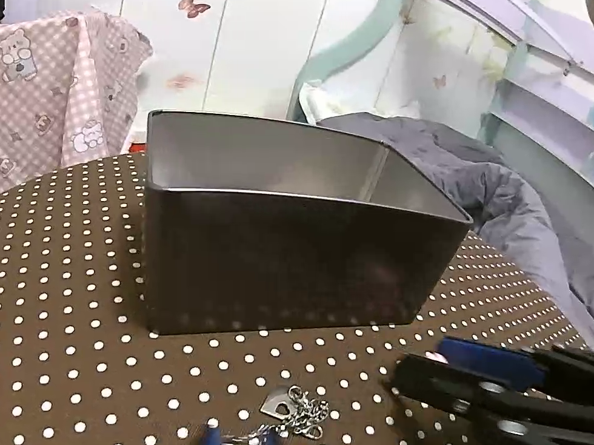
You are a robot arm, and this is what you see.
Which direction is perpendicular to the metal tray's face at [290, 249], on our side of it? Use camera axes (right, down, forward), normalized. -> [0.29, 0.55, -0.78]
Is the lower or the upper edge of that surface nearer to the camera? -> the upper edge
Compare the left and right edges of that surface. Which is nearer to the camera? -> the left edge
